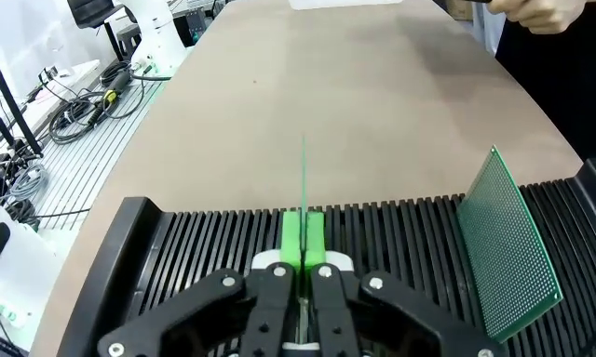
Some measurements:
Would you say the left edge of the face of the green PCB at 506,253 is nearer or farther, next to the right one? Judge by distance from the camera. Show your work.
Normal (right, down, forward): (-1.00, -0.09, 0.00)
Result: farther

